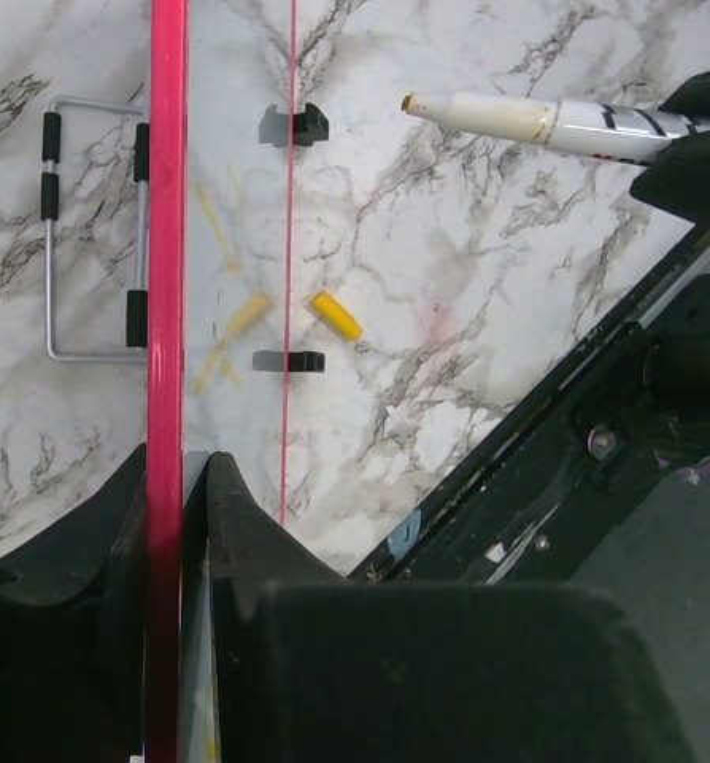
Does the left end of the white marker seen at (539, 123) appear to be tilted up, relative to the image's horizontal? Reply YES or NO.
YES
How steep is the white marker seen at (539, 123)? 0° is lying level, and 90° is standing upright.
37°
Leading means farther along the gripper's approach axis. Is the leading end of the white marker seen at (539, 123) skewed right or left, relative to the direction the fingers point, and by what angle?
65° left
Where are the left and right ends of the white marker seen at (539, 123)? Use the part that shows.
(402, 102) and (701, 146)
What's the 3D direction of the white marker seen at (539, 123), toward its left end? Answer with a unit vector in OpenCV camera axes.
(-0.95, -0.29, 0.09)
